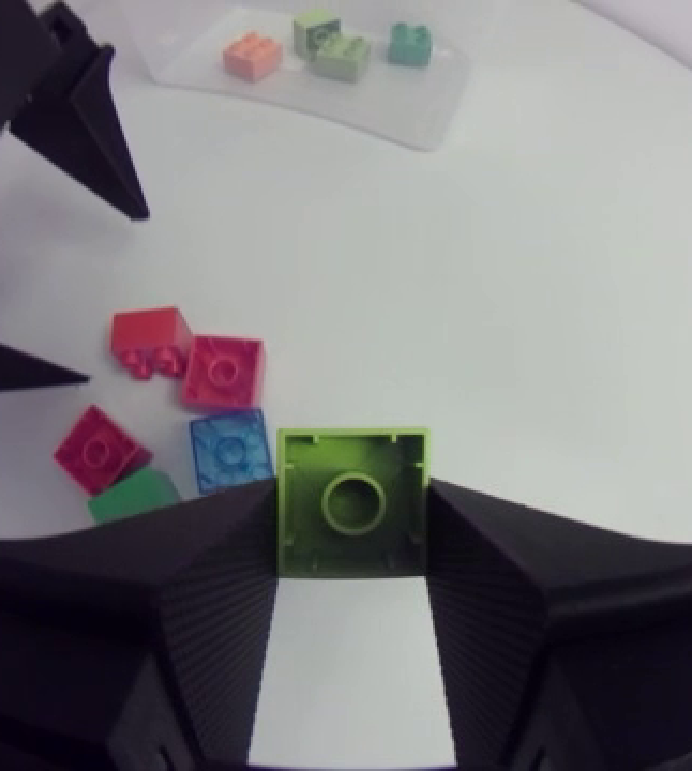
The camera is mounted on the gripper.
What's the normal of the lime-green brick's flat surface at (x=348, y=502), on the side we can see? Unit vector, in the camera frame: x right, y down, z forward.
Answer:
(0.02, -0.16, -0.99)
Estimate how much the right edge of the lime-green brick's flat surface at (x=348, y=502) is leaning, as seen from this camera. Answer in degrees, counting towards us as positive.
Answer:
-1
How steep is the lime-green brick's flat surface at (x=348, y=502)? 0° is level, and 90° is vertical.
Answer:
10°
